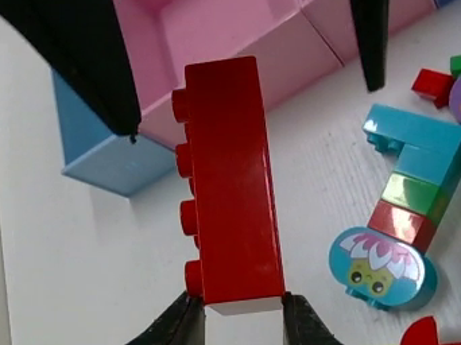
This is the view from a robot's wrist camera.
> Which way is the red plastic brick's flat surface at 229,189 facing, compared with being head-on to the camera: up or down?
up
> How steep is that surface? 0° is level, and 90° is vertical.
21°
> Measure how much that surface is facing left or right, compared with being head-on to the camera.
13° left
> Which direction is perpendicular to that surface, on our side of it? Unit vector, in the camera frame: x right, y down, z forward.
x=-0.21, y=-0.35, z=-0.91
